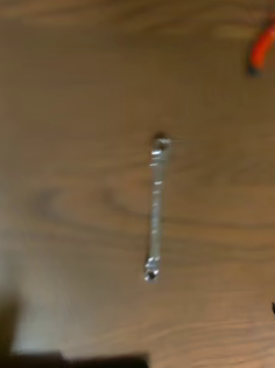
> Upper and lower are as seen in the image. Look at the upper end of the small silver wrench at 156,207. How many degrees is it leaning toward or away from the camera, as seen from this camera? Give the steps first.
Ends: upper 160,136; lower 152,282
Axis, lower to upper (right, down, forward): (0.05, -1.00, -0.07)
Result: toward the camera by 7°
